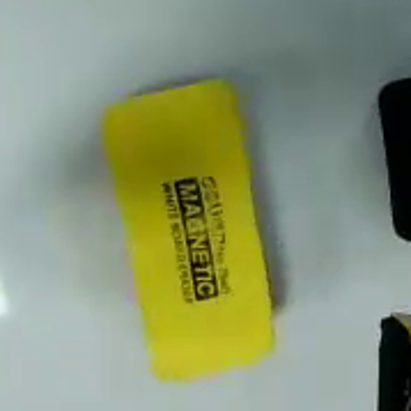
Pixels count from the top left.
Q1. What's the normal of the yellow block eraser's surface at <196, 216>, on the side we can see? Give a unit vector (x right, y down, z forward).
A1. (0.13, 0.15, -0.98)

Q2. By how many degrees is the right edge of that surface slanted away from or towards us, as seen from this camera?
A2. 7° away from us

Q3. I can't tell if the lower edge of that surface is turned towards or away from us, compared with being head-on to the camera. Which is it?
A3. away from us

